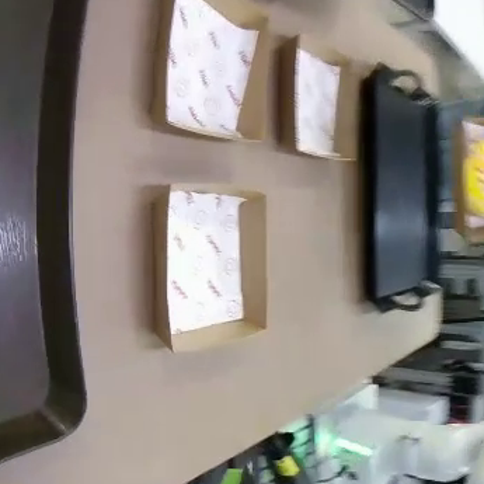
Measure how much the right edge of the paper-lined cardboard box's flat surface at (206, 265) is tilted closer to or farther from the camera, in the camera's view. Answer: Farther from the camera by 46 deg
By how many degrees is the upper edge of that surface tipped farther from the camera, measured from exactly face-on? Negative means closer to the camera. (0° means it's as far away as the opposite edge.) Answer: -2
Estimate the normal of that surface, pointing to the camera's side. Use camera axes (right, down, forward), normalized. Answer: x=0.76, y=0.01, z=-0.65
